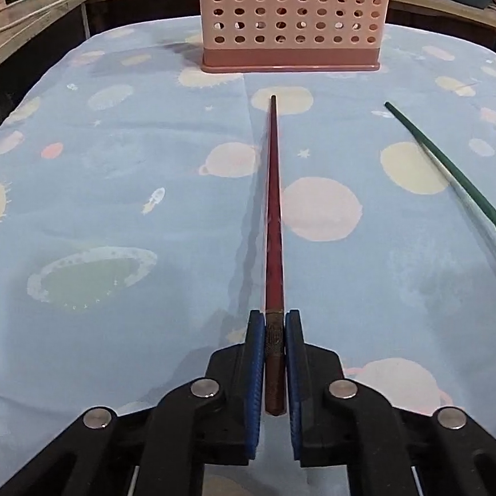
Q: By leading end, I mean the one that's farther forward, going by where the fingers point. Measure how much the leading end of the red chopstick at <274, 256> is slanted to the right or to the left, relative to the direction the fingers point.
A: 0°
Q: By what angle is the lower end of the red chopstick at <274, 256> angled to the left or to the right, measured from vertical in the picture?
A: right by 1°
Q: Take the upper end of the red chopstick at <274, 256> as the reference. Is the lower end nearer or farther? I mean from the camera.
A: nearer
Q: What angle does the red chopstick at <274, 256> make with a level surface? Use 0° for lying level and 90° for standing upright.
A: 8°
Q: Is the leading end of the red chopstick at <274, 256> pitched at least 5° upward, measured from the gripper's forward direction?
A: yes
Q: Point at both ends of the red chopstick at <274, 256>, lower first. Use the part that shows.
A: <275, 415> and <272, 96>
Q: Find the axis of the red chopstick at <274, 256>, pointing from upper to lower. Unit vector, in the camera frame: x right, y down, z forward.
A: x=-0.05, y=0.70, z=-0.71
